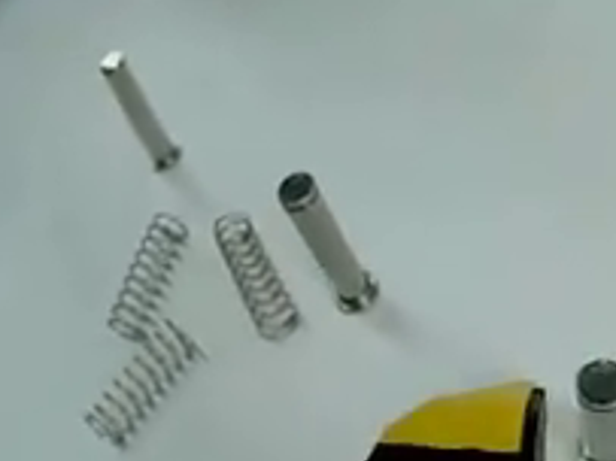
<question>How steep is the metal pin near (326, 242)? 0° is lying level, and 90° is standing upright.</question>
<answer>88°</answer>
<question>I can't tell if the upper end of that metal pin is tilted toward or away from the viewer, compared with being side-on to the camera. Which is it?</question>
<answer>toward</answer>
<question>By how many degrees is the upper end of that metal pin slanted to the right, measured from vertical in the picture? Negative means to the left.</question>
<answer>-31</answer>
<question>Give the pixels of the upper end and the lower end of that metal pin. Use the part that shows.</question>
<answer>(288, 176) and (366, 307)</answer>
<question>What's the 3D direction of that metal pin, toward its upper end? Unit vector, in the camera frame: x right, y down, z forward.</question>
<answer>(-0.36, -0.58, -0.73)</answer>
